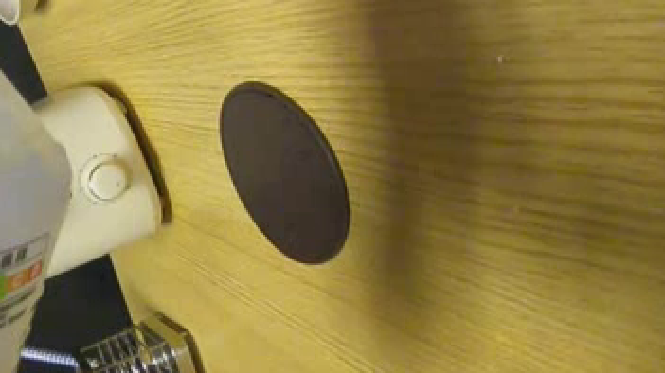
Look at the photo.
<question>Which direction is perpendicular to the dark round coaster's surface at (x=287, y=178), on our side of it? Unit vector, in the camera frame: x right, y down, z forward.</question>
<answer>[-0.73, 0.35, -0.59]</answer>
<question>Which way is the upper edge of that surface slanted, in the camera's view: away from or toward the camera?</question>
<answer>toward the camera</answer>
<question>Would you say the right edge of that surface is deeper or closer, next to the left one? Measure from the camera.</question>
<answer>closer</answer>
